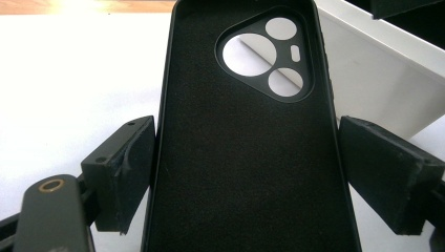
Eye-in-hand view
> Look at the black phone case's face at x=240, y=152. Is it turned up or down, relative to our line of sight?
Up
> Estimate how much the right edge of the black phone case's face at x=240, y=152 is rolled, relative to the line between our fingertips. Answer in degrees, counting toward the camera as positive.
1
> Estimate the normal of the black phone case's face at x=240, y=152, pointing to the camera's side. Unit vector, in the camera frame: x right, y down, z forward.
x=-0.01, y=-0.40, z=-0.92
